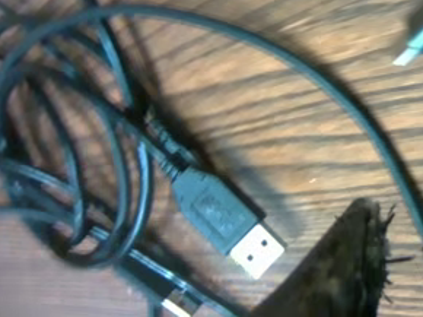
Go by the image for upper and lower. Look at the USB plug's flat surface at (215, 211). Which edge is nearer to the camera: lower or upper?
Upper.
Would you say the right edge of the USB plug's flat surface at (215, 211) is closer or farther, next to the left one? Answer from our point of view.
Closer.
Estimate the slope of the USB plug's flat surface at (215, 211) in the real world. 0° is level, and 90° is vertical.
10°.
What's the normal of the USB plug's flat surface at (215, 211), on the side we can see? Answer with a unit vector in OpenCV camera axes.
(-0.59, 0.46, -0.66)
